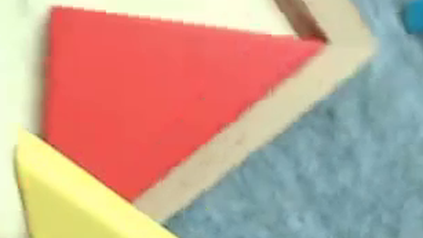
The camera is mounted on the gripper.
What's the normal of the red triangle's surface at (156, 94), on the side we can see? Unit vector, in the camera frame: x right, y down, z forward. [0.18, 0.12, -0.98]
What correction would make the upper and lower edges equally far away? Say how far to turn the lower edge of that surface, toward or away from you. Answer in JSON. {"turn": "toward", "degrees": 4}
